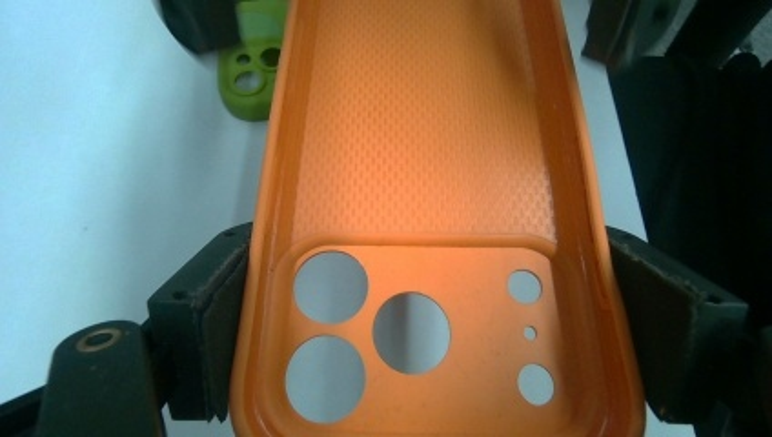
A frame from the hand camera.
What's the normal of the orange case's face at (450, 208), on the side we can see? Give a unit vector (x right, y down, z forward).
[0.01, -0.43, -0.90]

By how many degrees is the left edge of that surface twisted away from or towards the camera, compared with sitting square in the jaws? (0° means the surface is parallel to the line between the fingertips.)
0 degrees

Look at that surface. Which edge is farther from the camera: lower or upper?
upper

